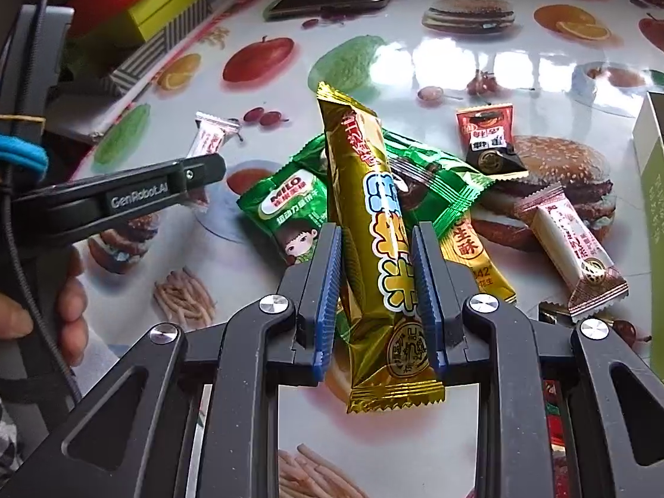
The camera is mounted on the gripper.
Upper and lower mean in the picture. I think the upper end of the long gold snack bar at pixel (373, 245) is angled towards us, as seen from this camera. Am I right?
nope

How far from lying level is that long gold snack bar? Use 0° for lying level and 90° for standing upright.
6°

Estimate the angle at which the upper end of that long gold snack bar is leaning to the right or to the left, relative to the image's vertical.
to the left by 10°

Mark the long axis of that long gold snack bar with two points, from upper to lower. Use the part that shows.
(346, 79) and (402, 410)

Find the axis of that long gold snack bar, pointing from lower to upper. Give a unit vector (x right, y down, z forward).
(-0.09, -0.91, 0.40)

